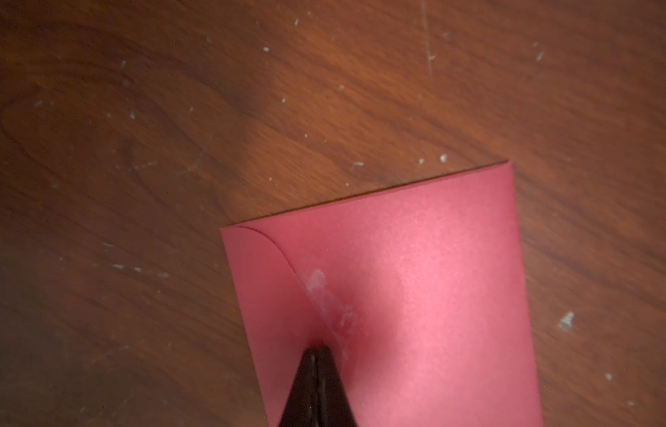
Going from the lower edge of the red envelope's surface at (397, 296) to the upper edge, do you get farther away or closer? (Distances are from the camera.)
closer
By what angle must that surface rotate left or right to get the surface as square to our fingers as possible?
turn it 3 degrees right
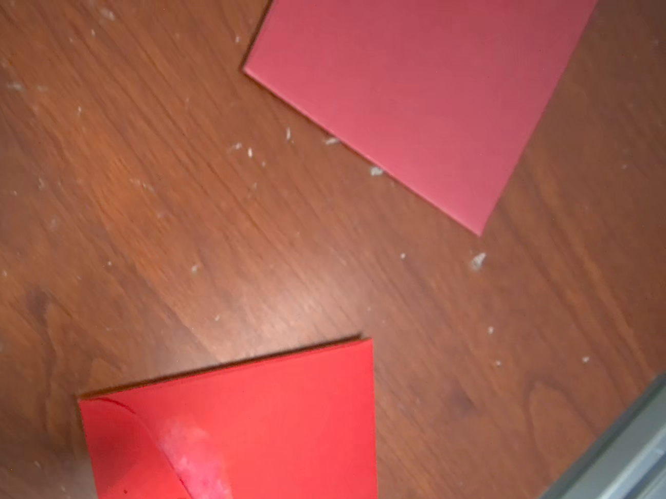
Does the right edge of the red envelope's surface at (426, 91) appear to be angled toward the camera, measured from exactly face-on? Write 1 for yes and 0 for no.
0
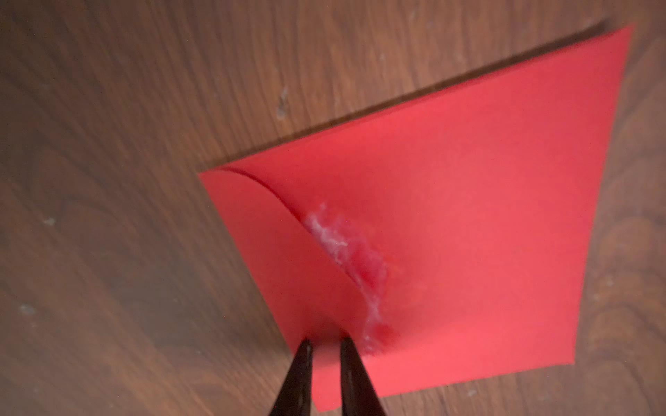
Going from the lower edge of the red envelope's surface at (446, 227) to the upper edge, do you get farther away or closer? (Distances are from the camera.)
closer
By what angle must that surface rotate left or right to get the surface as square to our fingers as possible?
0 degrees
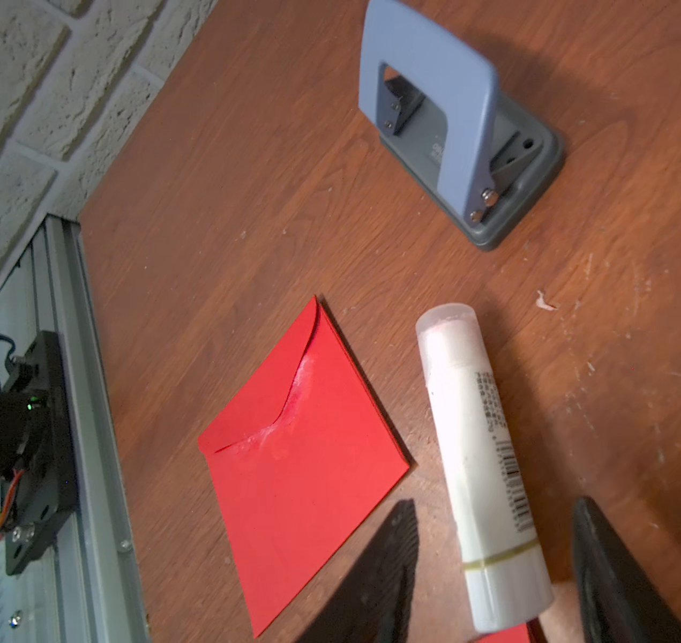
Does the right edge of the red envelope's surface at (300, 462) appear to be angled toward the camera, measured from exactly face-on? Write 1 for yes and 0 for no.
1
